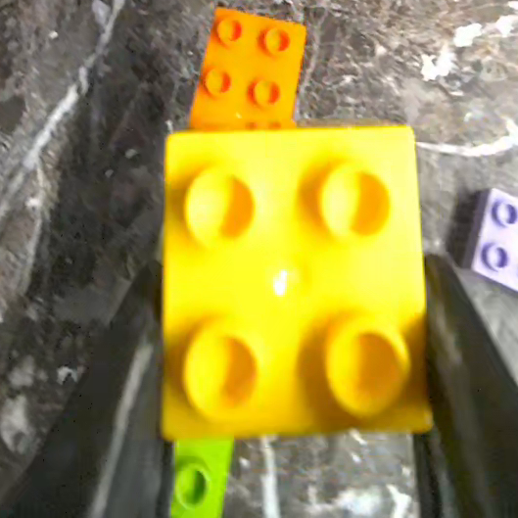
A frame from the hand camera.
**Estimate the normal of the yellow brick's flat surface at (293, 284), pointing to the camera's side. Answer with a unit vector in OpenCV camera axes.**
(-0.01, 0.18, -0.98)

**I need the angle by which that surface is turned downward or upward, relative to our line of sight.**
12 degrees down.

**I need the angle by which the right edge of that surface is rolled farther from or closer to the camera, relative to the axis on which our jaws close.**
1 degree farther.

